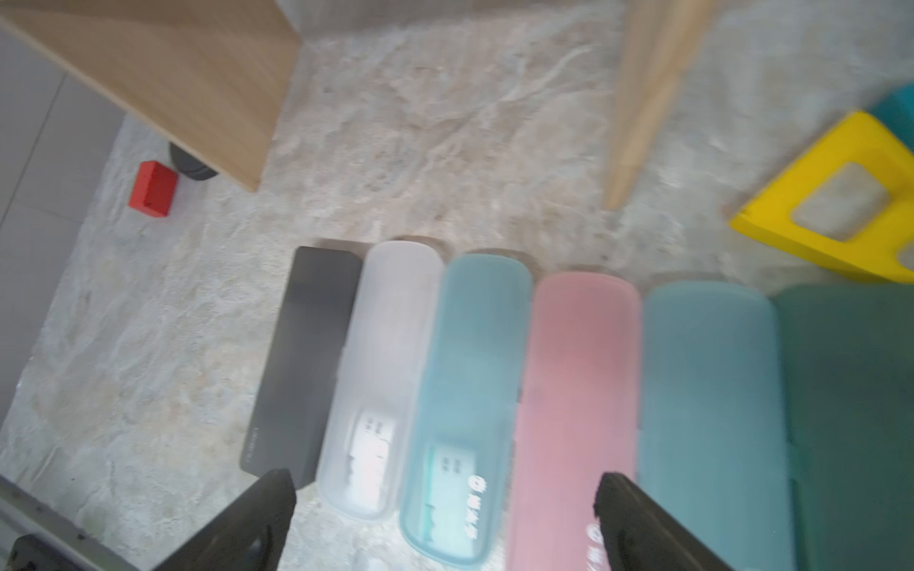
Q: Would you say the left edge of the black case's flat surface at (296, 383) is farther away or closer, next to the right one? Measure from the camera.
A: Farther away.
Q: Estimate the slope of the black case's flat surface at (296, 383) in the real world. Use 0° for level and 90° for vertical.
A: 2 deg.
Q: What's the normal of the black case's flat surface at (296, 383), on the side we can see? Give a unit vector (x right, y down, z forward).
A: x=-0.22, y=-0.25, z=-0.94
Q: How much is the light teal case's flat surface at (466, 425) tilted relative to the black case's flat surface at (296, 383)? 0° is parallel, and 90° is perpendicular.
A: 2 deg.
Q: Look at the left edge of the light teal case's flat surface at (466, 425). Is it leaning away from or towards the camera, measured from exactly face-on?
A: Away from the camera.
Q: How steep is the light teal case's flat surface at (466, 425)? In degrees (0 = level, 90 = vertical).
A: 4 deg.
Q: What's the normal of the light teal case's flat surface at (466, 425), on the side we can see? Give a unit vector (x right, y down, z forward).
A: x=-0.20, y=-0.29, z=-0.94
